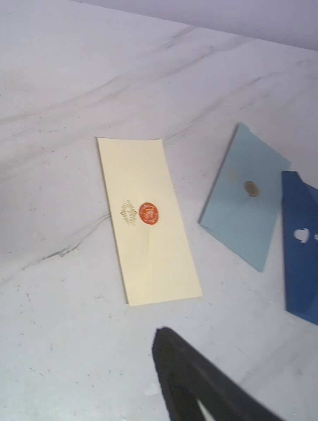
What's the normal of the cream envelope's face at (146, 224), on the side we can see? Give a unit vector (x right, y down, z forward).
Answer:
[0.58, -0.30, -0.76]
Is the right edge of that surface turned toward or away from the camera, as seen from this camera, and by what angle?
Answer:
away from the camera by 35 deg
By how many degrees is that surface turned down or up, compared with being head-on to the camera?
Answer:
up by 18 deg
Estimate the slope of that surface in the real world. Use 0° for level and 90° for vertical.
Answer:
1 deg
